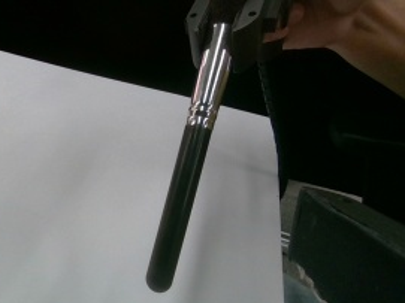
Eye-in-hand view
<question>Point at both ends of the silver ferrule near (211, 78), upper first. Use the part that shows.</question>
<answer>(225, 24) and (199, 127)</answer>
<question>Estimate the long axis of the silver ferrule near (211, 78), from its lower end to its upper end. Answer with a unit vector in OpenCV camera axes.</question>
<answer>[0.22, -0.96, 0.19]</answer>
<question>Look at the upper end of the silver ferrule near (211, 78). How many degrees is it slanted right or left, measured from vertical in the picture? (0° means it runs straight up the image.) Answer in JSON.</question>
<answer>{"direction": "right", "degrees": 14}</answer>
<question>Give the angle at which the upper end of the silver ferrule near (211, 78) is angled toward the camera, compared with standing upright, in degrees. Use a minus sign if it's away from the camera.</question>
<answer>-39</answer>
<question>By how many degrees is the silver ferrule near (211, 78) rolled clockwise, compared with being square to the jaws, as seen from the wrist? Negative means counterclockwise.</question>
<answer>16</answer>
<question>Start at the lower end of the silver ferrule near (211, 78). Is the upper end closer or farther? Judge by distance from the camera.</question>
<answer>Farther.</answer>
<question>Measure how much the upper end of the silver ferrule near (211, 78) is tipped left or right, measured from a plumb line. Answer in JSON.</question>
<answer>{"direction": "left", "degrees": 4}</answer>
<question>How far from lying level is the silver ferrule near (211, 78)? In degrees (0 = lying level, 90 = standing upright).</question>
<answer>51 degrees.</answer>
